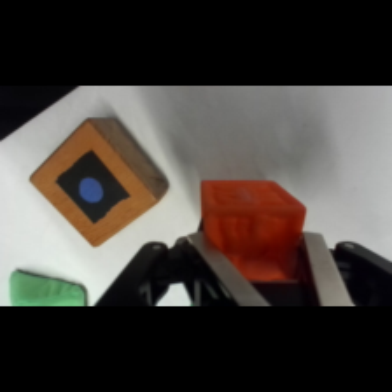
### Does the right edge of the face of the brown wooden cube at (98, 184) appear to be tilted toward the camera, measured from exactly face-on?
Yes.

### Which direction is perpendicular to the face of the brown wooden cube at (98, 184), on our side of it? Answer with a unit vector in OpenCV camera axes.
(-0.14, 0.31, -0.94)

